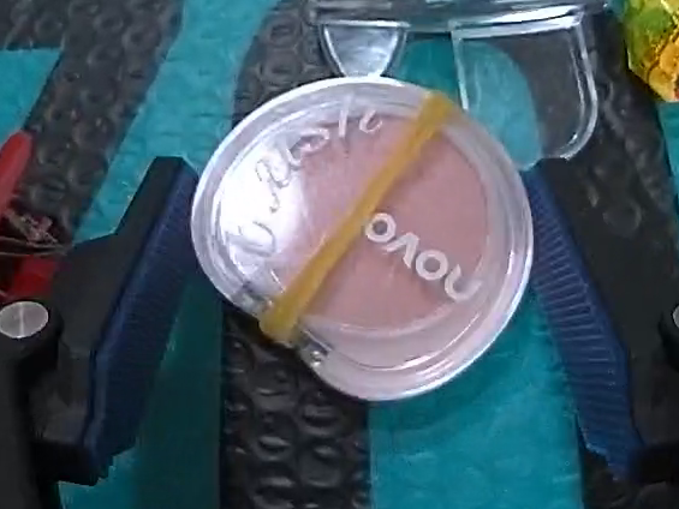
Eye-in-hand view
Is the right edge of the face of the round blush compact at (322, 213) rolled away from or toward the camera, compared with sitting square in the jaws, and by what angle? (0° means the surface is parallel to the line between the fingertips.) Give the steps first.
Normal (right, down, forward): x=-0.12, y=-0.19, z=-0.98
Line between the fingertips: x=1.00, y=0.01, z=-0.03
Result: Toward the camera by 5 deg.

